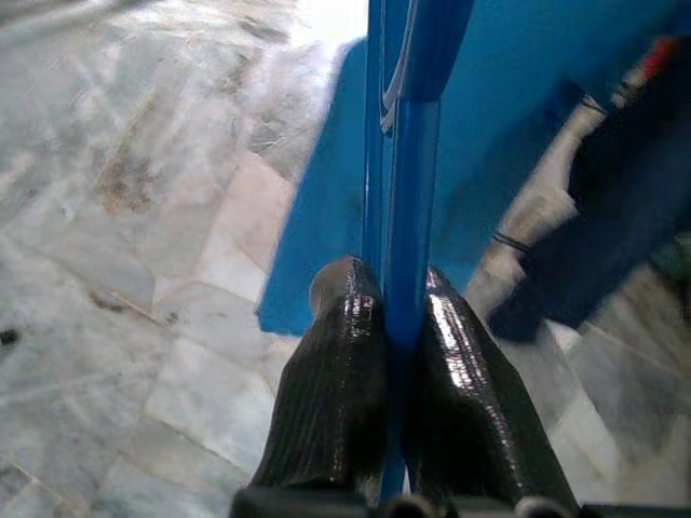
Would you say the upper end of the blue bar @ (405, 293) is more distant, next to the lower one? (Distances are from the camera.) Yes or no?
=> no
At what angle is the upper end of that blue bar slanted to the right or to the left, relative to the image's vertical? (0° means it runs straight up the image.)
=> 4 degrees right
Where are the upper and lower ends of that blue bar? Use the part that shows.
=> (417, 99) and (391, 501)
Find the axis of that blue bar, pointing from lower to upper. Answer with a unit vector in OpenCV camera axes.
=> (0.04, -0.98, -0.18)
